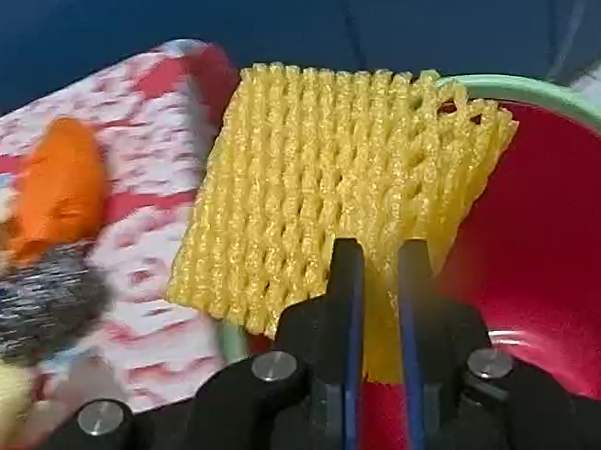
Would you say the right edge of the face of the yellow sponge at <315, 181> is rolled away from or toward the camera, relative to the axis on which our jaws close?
Toward.
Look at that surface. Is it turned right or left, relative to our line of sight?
Left.
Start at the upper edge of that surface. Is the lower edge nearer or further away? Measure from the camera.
Nearer.
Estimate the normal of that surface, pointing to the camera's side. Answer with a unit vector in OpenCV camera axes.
x=-0.43, y=-0.29, z=-0.86
